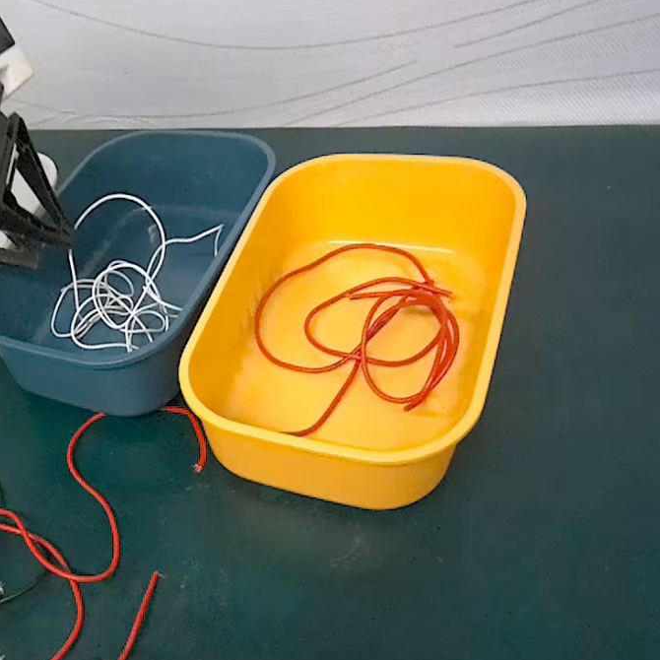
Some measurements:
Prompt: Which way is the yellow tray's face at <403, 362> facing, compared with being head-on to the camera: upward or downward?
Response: upward

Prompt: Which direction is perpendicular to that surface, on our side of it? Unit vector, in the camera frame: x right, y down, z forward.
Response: [-0.02, -0.72, -0.69]

